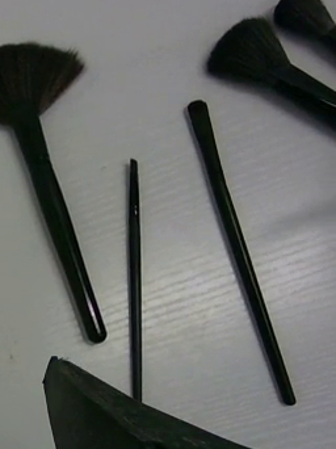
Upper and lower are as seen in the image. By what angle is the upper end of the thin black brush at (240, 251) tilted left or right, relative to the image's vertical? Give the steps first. Ends: upper (192, 102); lower (289, 405)
Result: 18° left
